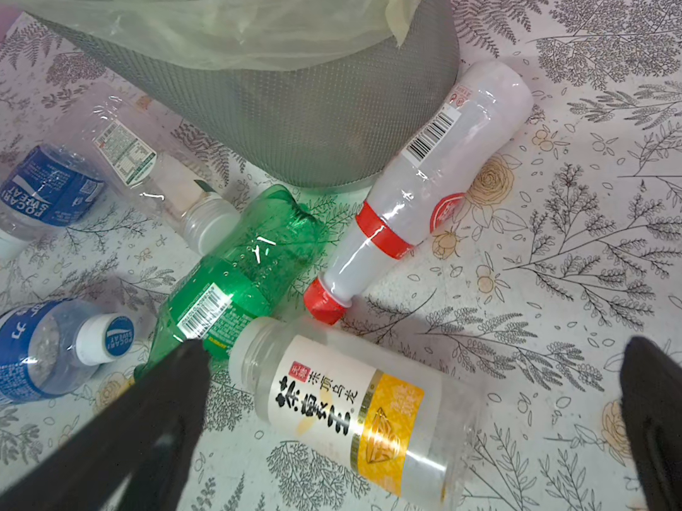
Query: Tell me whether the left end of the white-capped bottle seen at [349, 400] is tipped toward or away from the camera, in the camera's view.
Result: away from the camera
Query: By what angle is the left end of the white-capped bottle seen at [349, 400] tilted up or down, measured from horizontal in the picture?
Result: 26 degrees up
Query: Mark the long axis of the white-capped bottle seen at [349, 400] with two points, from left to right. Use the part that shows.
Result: [234, 344] and [470, 459]
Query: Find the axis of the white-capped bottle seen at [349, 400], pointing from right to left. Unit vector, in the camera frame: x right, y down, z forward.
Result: x=-0.84, y=-0.28, z=0.47
